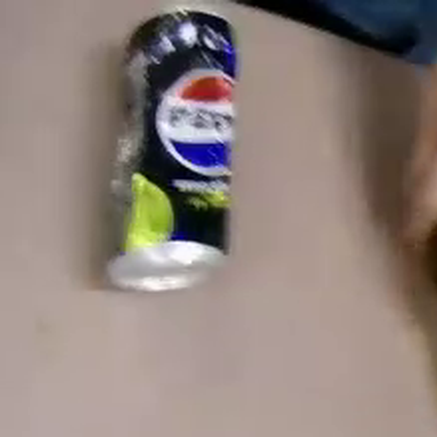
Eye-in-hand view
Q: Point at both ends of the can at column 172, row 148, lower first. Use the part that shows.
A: column 169, row 289 and column 188, row 8
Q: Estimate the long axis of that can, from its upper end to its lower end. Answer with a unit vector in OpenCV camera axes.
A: x=0.03, y=0.94, z=-0.33
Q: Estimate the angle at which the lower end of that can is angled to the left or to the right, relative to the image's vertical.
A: to the left by 4 deg
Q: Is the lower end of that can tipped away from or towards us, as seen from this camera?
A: towards us
